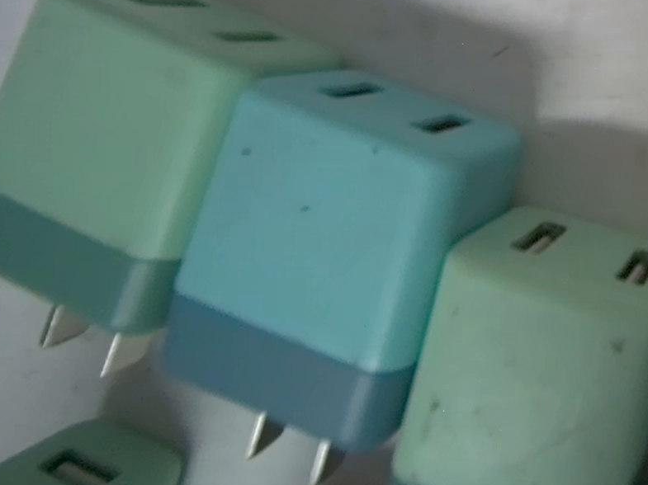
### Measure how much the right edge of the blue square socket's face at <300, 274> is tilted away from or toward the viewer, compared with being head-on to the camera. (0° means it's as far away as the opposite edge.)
46 deg toward

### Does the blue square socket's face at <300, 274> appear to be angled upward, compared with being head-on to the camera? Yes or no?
No

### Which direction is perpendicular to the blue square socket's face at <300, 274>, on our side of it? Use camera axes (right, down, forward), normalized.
(-0.69, 0.24, -0.69)

